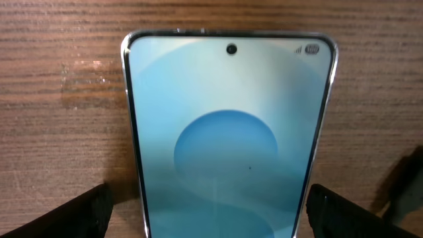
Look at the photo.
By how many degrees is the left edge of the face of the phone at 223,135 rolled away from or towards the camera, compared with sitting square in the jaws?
4° towards.
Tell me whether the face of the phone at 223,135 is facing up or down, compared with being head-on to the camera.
Down.
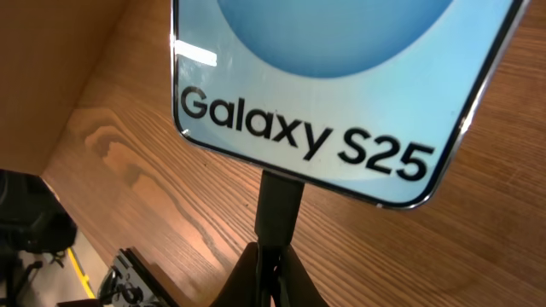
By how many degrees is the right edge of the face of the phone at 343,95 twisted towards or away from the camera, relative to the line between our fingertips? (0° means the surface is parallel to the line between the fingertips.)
21° towards.
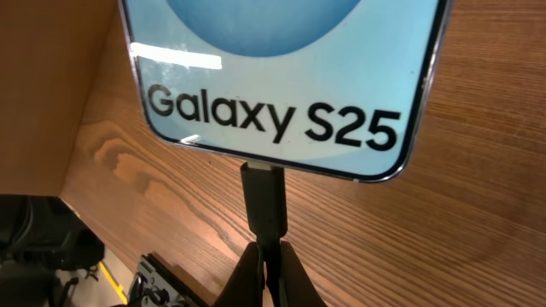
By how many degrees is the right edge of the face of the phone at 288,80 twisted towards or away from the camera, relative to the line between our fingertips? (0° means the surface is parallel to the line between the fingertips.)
21° towards.
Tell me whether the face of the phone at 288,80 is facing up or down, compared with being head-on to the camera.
Down.
